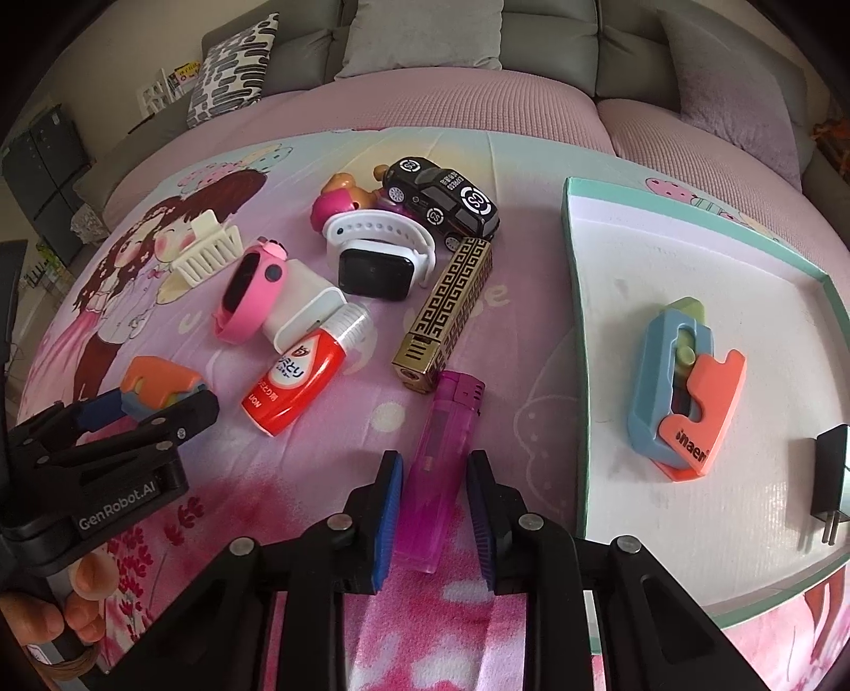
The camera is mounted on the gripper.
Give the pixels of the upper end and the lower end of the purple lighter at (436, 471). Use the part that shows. (461, 373) and (409, 568)
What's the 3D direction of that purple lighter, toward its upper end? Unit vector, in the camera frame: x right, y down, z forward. (0.27, -0.83, 0.49)
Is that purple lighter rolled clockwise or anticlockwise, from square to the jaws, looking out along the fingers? clockwise
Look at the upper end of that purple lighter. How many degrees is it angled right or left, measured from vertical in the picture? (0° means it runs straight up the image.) right by 15°
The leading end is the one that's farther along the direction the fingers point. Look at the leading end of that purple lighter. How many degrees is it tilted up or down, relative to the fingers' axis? up by 50°
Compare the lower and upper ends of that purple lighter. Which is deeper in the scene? upper
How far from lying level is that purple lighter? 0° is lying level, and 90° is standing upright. 1°
